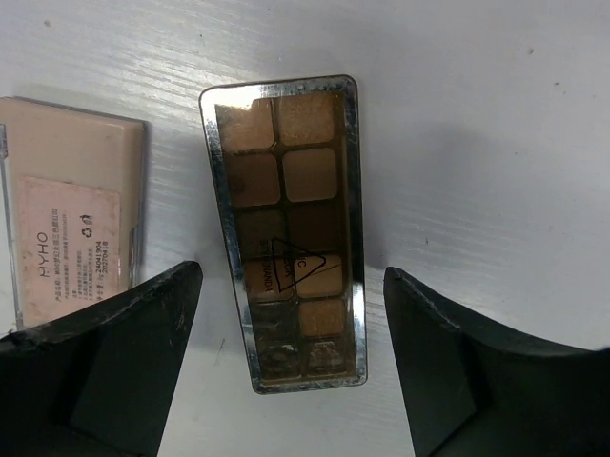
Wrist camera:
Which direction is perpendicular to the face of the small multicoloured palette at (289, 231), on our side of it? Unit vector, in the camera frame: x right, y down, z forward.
(0.03, 0.35, -0.94)
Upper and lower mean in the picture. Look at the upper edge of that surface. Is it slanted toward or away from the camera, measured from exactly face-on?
Toward the camera
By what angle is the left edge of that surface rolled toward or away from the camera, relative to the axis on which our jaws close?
2 degrees toward the camera
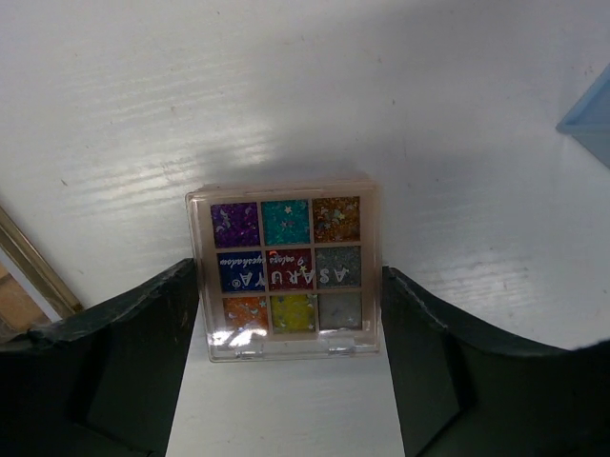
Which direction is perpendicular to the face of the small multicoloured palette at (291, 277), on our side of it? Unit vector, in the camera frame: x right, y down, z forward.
(0.01, 0.25, -0.97)
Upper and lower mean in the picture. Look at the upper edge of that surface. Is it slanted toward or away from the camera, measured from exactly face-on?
Toward the camera
